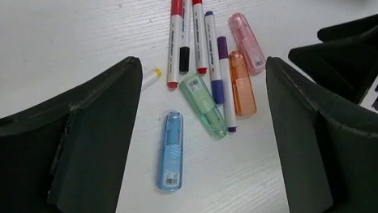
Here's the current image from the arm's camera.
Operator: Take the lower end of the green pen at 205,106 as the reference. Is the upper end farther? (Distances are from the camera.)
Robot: no
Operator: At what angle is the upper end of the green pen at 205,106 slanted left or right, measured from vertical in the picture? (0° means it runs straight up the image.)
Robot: left by 31 deg
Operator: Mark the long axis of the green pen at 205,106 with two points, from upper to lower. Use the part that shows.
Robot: 187,77 and 223,137
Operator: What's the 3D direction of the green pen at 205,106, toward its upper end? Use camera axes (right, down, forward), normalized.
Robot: (-0.51, -0.82, -0.27)
